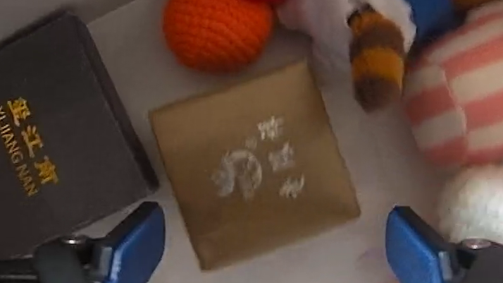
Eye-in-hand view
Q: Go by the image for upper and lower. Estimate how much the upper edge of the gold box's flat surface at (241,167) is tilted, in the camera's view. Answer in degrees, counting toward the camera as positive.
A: 7
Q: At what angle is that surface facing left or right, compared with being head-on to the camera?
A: left by 1°
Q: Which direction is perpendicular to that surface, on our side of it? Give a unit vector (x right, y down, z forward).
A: [0.00, 0.08, -1.00]
